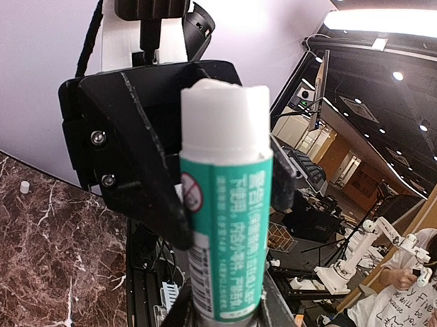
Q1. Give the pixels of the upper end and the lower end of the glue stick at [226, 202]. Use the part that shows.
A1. [223, 78] and [229, 326]

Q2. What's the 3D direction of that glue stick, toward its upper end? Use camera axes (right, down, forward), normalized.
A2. (-0.03, -0.95, -0.30)

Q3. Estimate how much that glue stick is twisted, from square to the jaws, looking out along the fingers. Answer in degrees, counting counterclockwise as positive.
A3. 0

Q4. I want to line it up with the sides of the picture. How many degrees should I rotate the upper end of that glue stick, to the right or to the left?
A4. turn it 1° to the right

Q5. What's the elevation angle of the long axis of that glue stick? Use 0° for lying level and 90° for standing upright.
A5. 58°

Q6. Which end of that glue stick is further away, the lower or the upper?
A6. the lower end

